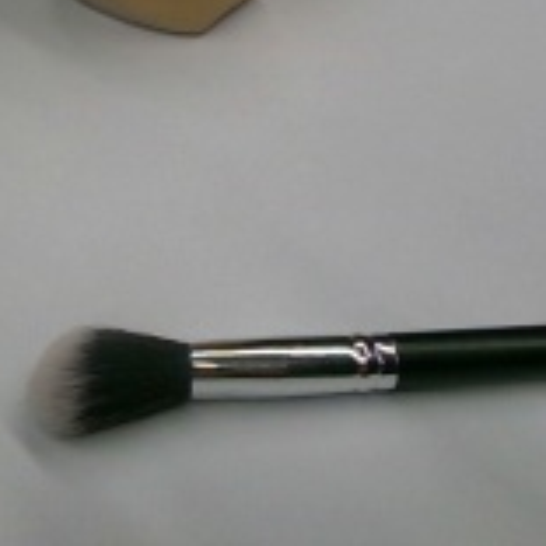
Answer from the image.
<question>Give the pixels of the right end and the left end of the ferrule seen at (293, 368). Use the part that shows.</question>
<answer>(399, 361) and (192, 374)</answer>
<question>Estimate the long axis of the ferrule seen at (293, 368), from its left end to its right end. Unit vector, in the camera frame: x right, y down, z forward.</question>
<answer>[0.98, -0.06, 0.19]</answer>
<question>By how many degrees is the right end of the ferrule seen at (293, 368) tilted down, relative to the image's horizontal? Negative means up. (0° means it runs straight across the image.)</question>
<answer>-3</answer>
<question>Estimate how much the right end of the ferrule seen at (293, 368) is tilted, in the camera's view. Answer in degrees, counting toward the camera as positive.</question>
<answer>-12</answer>
